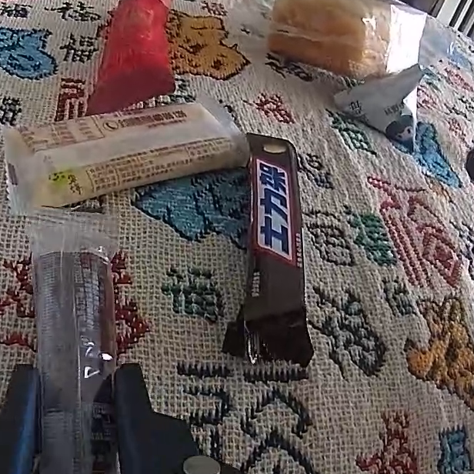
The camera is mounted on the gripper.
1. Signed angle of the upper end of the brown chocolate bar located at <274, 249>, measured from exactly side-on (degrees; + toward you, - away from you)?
-40
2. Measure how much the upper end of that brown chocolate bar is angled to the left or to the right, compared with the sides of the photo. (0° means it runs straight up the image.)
0°
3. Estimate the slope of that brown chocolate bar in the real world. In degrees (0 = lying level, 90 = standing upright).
3°
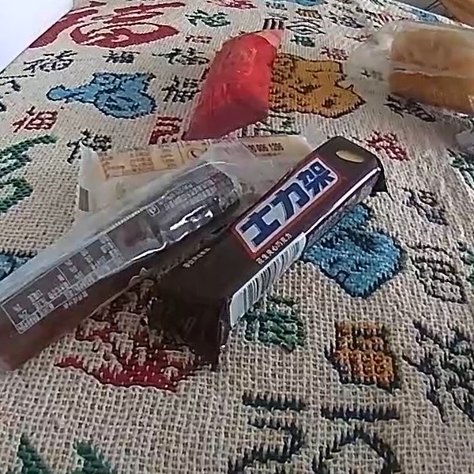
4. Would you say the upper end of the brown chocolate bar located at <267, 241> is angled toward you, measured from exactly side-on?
no
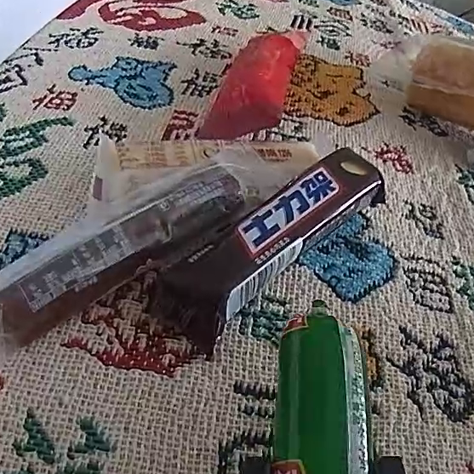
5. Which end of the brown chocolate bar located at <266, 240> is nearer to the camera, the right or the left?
left
